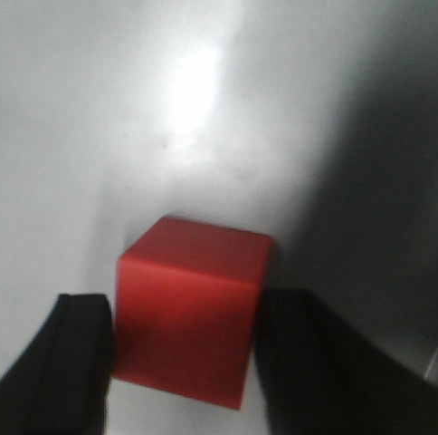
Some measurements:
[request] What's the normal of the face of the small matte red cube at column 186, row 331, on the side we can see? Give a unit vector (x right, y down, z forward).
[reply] (-0.10, 0.25, -0.96)
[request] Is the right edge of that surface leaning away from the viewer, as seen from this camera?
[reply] no
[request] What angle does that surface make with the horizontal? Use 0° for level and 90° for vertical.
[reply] 7°
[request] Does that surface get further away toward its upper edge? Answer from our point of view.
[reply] no
